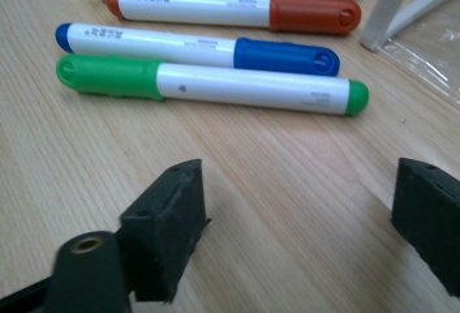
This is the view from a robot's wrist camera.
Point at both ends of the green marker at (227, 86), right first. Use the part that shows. (368, 98) and (57, 73)
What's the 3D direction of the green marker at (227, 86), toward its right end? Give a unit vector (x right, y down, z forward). (0.98, 0.09, -0.20)
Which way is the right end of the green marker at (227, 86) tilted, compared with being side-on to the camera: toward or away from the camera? toward the camera
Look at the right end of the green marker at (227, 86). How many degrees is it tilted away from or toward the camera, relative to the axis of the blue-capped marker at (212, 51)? 2° away from the camera
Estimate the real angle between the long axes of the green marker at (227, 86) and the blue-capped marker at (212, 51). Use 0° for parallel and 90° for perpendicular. 2°
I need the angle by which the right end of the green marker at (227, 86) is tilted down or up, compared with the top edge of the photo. 5° down
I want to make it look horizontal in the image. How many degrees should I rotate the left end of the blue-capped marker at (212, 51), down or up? turn it 6° down
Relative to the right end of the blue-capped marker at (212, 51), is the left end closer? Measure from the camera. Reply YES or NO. NO
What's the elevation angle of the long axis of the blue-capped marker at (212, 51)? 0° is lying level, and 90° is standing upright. 0°
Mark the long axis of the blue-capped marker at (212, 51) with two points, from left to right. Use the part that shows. (55, 35) and (339, 64)
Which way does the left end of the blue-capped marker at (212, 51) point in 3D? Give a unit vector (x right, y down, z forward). (-0.97, -0.13, 0.22)
